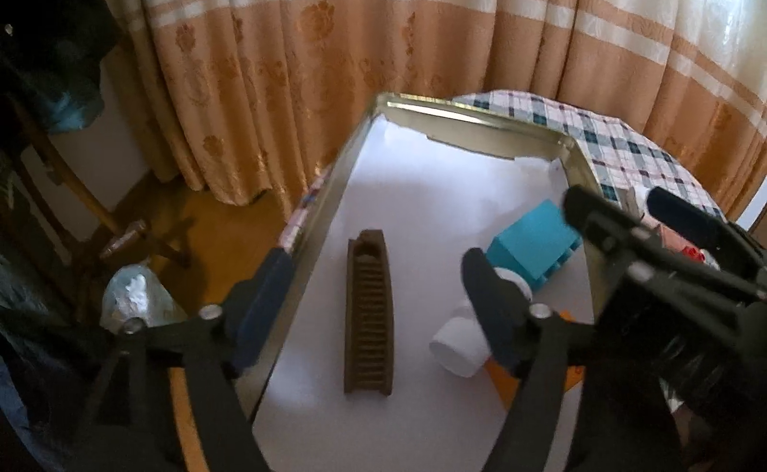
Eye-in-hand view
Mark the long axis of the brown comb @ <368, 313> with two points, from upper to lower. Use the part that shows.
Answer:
<365, 230> and <372, 396>
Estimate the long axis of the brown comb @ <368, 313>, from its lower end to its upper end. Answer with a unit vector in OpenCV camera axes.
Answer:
(-0.06, -0.81, 0.58)
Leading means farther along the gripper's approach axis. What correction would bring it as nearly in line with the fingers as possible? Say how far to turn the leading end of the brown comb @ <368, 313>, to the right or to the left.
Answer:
turn it to the right by 3°
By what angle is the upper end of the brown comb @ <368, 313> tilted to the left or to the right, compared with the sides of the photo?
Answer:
to the left by 2°
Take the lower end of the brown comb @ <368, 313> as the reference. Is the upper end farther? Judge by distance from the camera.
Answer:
yes
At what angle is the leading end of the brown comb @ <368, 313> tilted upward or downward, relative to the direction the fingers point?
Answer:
upward by 27°
